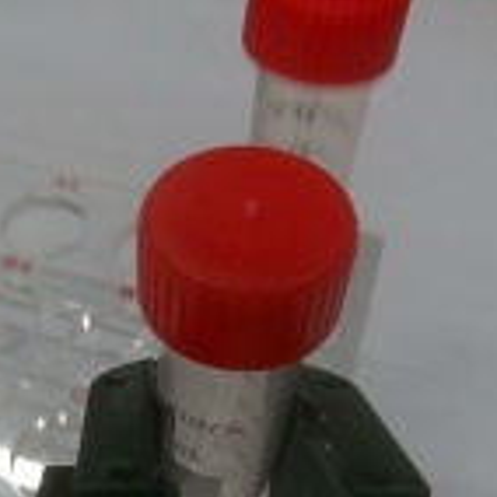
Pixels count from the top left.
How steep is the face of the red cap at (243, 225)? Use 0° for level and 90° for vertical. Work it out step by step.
Normal (right, down, forward): x=0.08, y=-0.66, z=-0.74
Up: x=0.09, y=-0.69, z=-0.72
Result: 2°.
